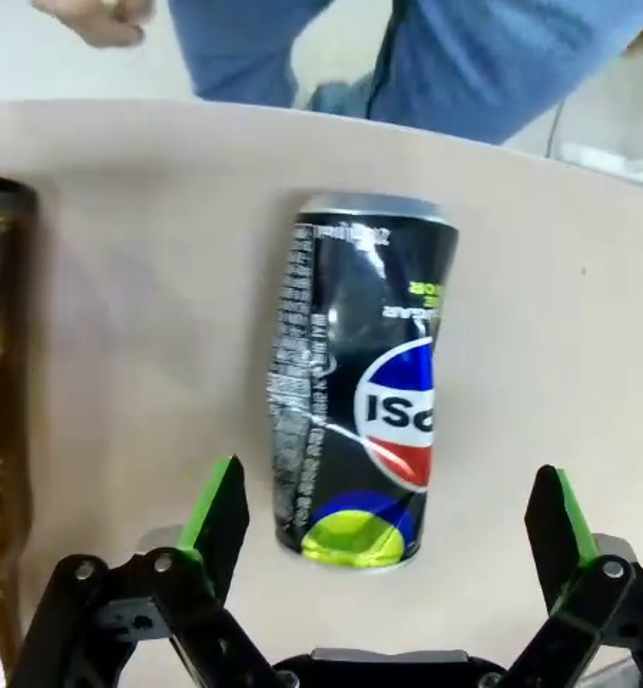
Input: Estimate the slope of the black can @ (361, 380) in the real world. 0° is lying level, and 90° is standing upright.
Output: 1°.
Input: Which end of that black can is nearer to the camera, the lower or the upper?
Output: The upper end.
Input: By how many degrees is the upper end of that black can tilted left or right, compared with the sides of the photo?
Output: Right by 3°.
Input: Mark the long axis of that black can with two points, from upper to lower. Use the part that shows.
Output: (369, 194) and (352, 566)
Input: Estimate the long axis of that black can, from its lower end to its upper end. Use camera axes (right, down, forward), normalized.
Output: [0.03, -0.99, -0.15]
